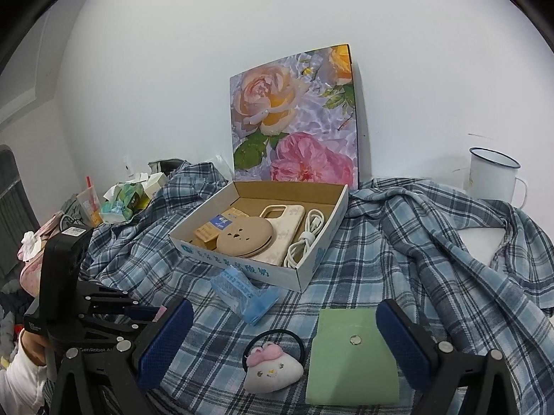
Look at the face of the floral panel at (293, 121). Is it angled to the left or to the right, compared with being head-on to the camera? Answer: To the left.
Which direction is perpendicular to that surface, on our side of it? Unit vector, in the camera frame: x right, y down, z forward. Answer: [-0.56, 0.21, -0.80]
